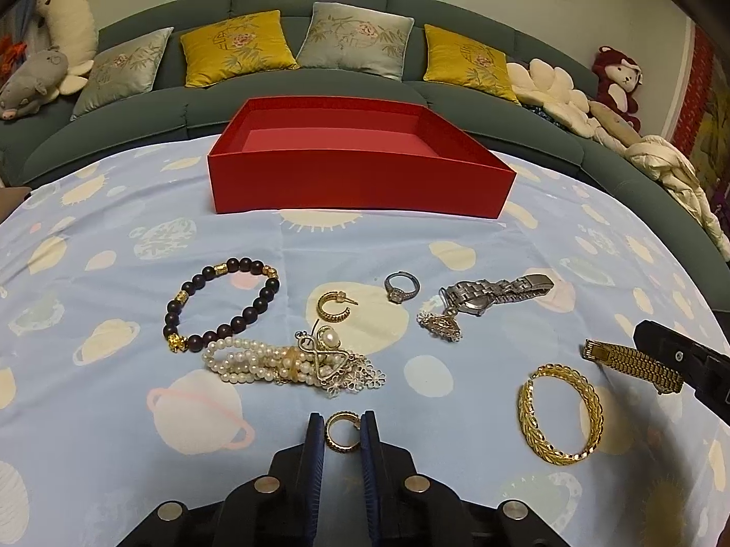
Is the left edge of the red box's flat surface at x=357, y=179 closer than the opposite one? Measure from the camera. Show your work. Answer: Normal (right, down, forward): x=0.17, y=0.68, z=-0.71
Result: yes
